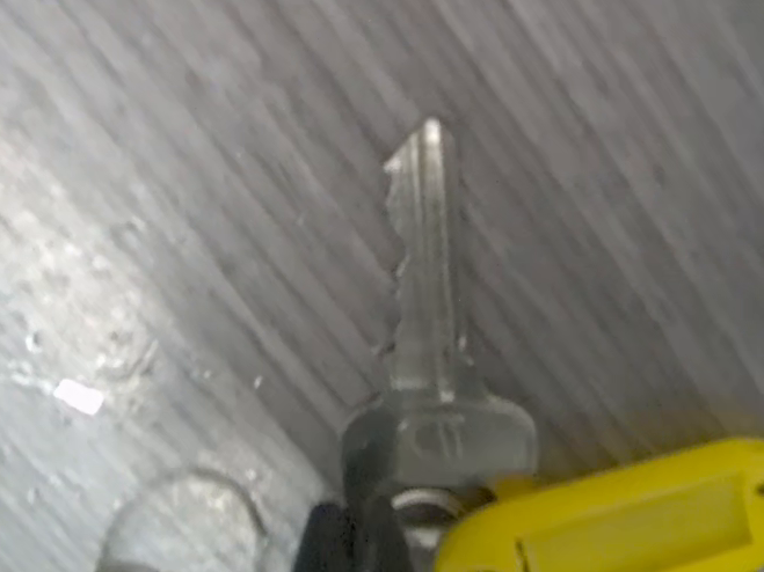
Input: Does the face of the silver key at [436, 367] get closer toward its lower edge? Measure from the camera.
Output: No.
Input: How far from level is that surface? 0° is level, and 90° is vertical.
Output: 2°.
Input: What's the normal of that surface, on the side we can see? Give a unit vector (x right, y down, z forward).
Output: (0.02, 0.42, -0.91)
